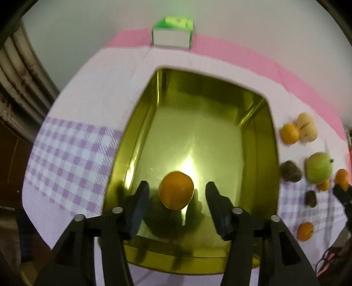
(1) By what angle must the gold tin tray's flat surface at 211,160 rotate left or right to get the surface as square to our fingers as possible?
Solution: turn it left by 5°
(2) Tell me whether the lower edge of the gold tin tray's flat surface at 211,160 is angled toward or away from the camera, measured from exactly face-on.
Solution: toward
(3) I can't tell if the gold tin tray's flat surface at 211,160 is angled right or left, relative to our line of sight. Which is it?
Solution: right
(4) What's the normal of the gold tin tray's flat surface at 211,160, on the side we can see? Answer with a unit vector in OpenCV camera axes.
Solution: (0.08, -0.39, -0.92)
